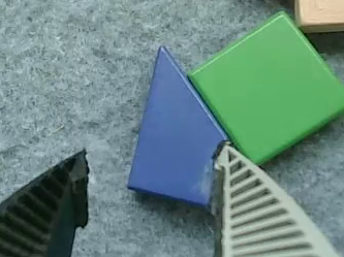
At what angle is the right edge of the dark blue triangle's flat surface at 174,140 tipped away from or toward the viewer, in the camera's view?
8 degrees toward.
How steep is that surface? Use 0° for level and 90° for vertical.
1 degree.
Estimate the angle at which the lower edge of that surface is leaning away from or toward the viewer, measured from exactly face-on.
4 degrees toward.
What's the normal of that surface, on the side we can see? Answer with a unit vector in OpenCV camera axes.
[-0.14, -0.10, -0.99]
